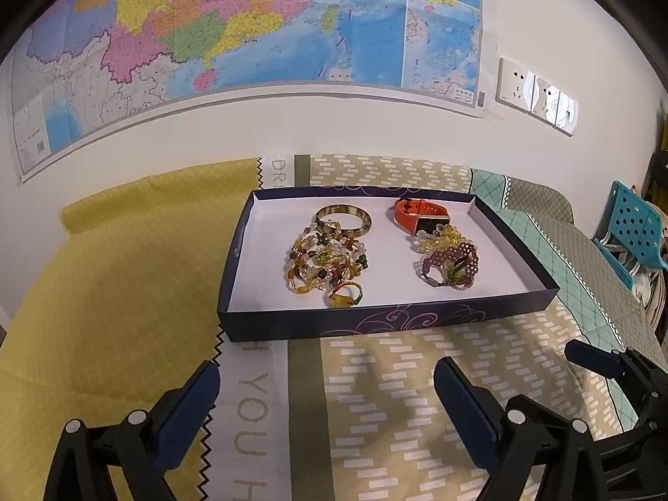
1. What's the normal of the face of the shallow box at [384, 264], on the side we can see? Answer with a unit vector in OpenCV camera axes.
[0.05, -0.79, -0.62]
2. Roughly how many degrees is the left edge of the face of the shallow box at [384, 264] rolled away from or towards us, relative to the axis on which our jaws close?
1 degree towards
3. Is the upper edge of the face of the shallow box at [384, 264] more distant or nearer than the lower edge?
more distant
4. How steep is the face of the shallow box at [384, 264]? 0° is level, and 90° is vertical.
1 degree
